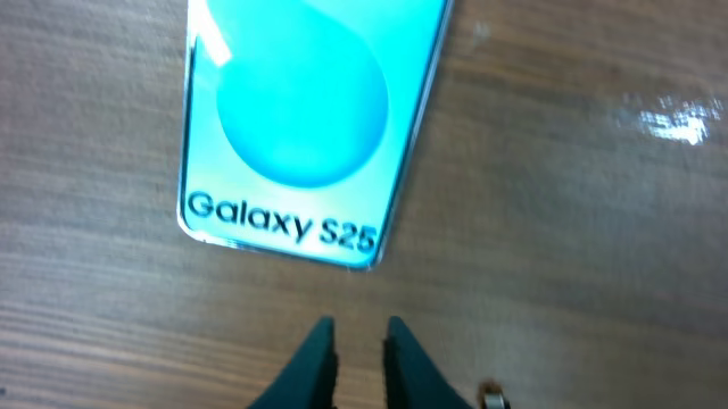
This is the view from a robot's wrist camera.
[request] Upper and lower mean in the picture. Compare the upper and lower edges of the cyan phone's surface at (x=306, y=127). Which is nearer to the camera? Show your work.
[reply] Normal (right, down, forward): (0.01, 0.35, -0.94)
Result: Upper.
